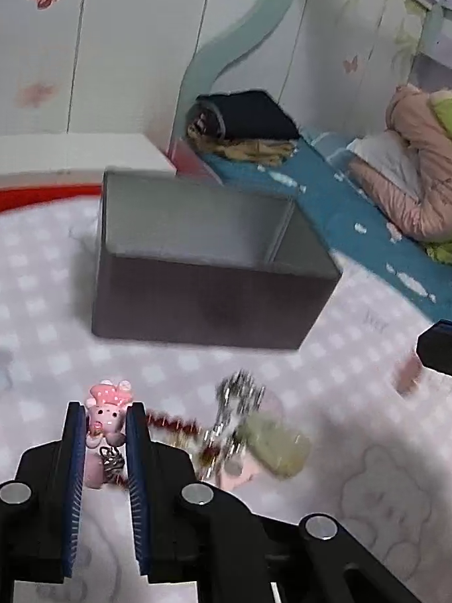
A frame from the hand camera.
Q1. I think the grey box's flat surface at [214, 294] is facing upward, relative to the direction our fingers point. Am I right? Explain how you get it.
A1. Normal (right, down, forward): [0.19, 0.69, -0.69]
Fingers: [-0.29, -0.24, 0.93]
Result: No

